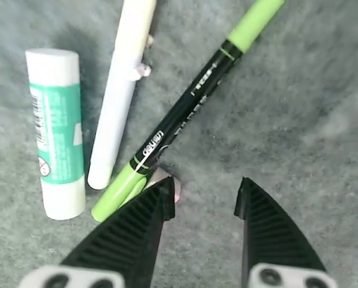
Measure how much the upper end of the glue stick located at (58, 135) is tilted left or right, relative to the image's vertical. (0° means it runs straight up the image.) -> 4 degrees left
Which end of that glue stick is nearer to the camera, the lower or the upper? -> upper
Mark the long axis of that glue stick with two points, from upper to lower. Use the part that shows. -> (52, 48) and (64, 219)
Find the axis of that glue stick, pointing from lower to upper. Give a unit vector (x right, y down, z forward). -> x=0.10, y=-0.92, z=-0.38
